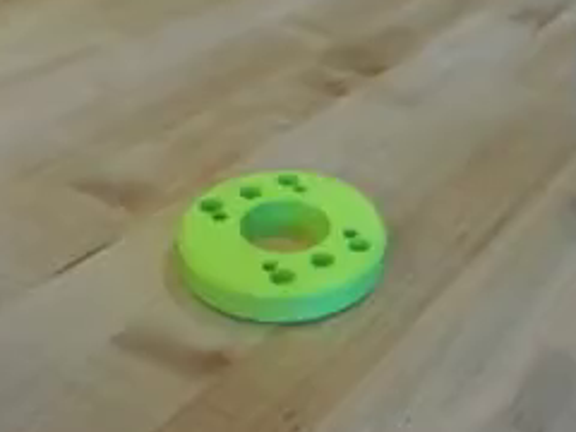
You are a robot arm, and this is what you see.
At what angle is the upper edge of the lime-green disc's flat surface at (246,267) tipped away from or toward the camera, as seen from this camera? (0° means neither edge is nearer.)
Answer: away by 48 degrees
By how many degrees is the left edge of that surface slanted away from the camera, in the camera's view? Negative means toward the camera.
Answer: 4
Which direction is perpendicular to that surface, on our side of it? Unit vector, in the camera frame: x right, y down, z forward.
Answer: (-0.01, -0.78, -0.63)
